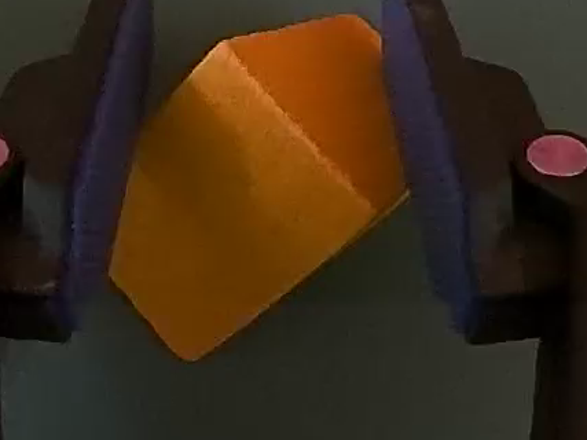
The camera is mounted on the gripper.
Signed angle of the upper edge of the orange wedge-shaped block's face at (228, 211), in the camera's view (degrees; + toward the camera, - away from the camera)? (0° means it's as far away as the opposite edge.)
22

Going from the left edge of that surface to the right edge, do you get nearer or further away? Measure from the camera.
Nearer

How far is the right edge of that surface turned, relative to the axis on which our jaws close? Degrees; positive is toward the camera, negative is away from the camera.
29

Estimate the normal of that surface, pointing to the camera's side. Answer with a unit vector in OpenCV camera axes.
(-0.45, 0.34, -0.82)

